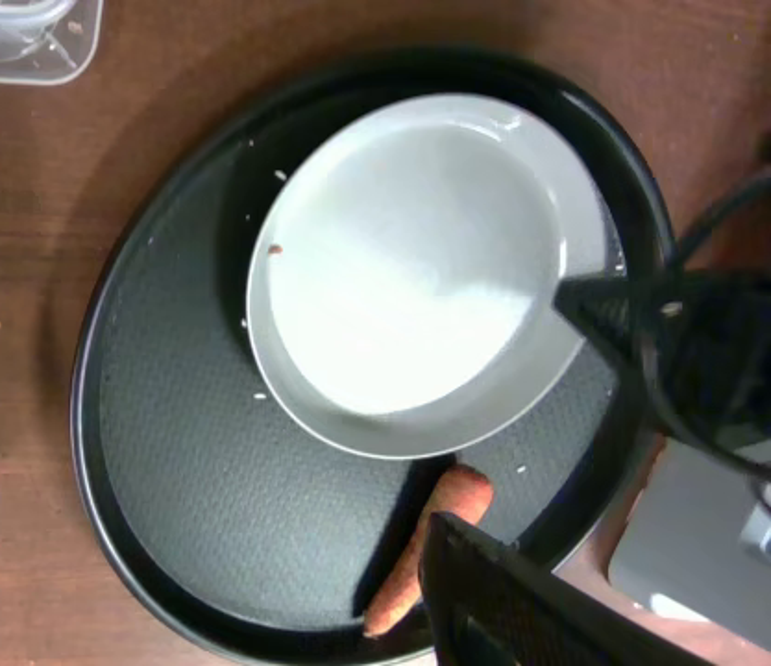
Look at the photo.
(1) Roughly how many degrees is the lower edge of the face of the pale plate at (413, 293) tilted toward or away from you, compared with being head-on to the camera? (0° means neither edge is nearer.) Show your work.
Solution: Normal (right, down, forward): [0.51, 0.28, -0.81]
Result: away by 16°
